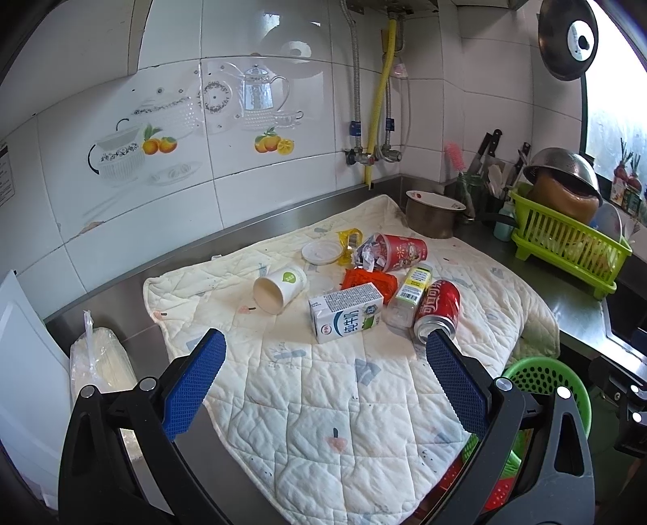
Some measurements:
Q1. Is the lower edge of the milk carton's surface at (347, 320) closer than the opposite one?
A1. Nope

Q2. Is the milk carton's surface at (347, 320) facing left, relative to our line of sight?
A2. Nope

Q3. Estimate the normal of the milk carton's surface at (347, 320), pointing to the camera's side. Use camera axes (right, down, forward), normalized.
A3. (0.32, 0.51, -0.80)

